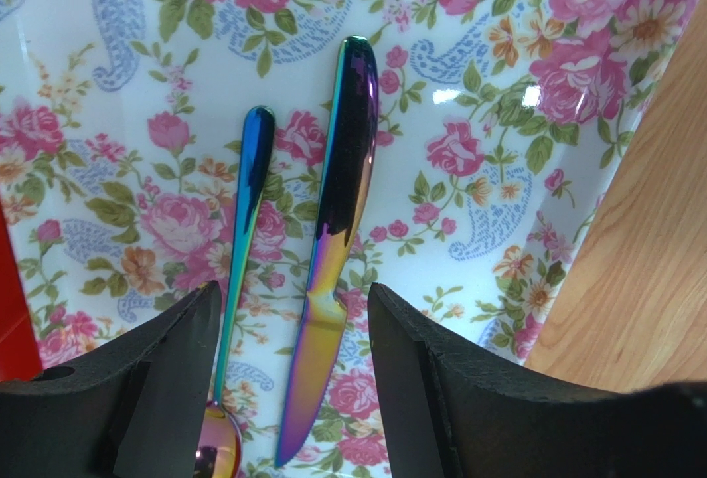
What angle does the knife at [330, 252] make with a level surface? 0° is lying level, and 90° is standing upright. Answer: 1 degree
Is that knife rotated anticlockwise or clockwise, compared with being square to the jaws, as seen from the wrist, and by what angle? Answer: 6 degrees clockwise
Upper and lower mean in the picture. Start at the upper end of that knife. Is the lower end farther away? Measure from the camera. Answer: yes
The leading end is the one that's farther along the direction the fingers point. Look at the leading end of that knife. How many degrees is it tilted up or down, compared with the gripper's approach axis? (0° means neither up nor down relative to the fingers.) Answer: 70 degrees up
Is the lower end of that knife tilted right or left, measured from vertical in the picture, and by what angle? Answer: 10 degrees left
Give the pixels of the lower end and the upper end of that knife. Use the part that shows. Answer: [292, 469] and [367, 37]
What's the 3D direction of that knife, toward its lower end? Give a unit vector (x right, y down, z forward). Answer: x=-0.17, y=0.86, z=0.47
